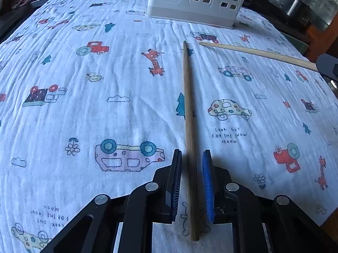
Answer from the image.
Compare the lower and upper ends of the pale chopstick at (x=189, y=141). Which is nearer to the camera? lower
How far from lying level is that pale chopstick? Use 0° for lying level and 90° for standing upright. 1 deg
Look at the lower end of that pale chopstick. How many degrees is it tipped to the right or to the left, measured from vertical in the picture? right by 3 deg
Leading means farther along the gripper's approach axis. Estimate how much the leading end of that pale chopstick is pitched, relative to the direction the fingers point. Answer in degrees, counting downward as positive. -40
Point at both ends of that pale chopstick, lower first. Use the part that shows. (x=195, y=241) and (x=185, y=40)
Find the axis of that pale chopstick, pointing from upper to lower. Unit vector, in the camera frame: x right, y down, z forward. (-0.03, 0.86, -0.51)
